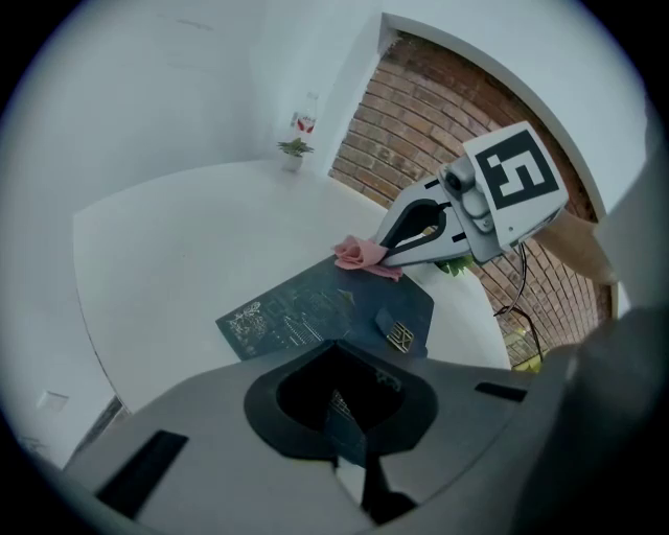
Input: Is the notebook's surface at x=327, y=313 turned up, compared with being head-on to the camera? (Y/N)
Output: Y
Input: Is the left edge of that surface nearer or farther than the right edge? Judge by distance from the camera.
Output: Nearer.
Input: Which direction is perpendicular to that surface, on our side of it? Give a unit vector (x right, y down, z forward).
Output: (0.37, -0.66, -0.65)
